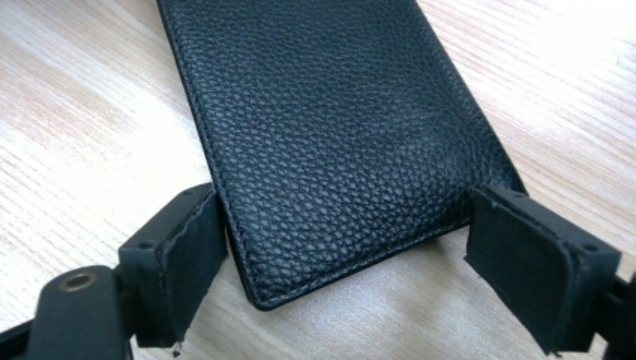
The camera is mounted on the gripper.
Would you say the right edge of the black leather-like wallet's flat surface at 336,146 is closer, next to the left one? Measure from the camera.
No.
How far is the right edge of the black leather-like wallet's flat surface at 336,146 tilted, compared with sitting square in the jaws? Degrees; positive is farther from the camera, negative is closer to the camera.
5
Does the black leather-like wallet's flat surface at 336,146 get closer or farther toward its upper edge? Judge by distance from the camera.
Farther.
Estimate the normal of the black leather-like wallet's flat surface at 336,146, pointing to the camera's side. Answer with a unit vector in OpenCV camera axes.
x=0.10, y=-0.36, z=-0.93
